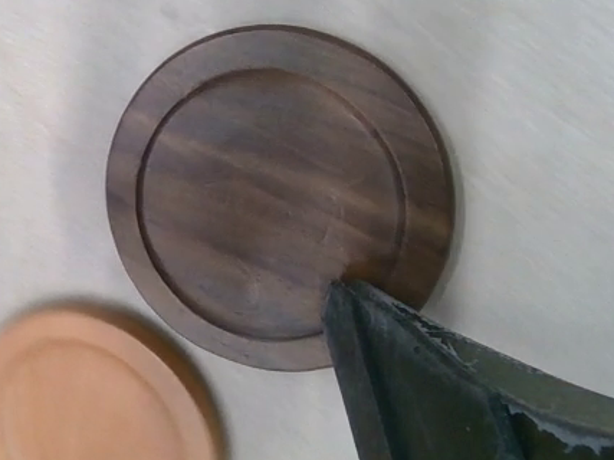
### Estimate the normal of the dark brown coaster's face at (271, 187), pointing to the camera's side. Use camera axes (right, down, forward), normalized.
x=-0.21, y=0.25, z=-0.95

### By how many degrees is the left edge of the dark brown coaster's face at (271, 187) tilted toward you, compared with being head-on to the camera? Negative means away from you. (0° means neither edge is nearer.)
-15

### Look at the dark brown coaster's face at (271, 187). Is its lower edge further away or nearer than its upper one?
further away

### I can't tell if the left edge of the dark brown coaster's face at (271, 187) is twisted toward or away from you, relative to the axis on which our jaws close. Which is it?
away

